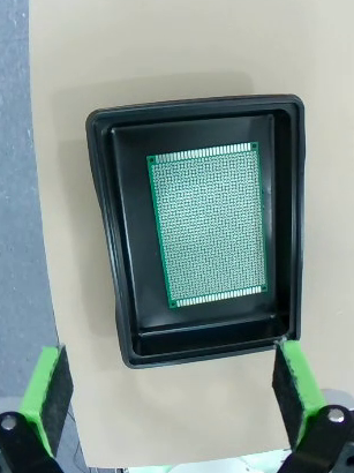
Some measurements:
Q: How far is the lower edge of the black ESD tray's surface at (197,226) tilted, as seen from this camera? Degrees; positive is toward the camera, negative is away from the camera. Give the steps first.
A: Normal (right, down, forward): x=0.10, y=0.33, z=-0.94
Result: -18
